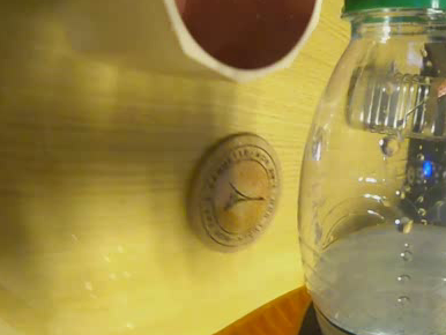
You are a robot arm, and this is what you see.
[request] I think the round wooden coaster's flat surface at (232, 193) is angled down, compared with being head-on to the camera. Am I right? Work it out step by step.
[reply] Normal (right, down, forward): (0.64, 0.16, -0.76)
Result: yes
